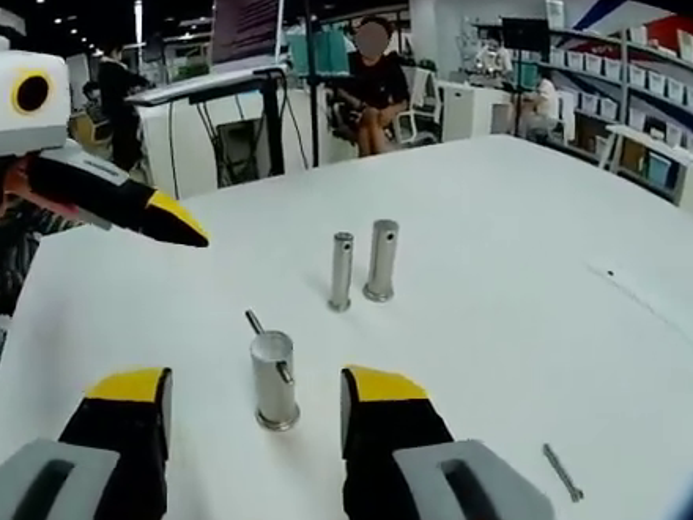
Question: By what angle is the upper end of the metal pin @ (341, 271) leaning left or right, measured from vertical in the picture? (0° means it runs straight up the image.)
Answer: 3 degrees right

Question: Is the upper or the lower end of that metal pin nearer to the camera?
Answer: upper

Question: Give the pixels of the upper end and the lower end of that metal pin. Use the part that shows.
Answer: (343, 232) and (338, 311)

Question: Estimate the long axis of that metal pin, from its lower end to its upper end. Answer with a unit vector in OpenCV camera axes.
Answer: [0.04, -0.85, -0.53]

